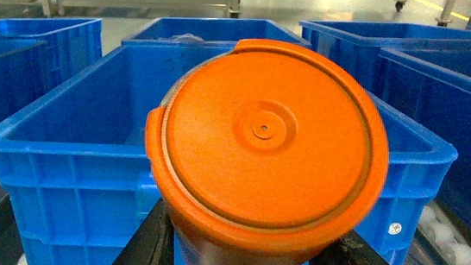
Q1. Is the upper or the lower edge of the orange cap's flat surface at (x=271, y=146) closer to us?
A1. the lower edge

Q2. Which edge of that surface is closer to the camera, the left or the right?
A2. the left edge

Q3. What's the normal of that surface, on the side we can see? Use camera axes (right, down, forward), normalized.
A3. x=0.10, y=-0.32, z=-0.94

